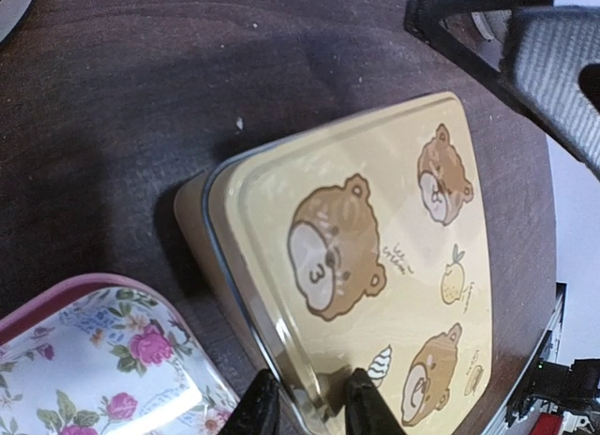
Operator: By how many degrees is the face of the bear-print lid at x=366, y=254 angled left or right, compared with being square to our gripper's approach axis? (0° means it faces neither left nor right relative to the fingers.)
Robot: 36° right
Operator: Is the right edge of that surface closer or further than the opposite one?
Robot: Further
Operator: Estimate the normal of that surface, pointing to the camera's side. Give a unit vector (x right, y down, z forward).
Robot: x=0.54, y=0.05, z=-0.84
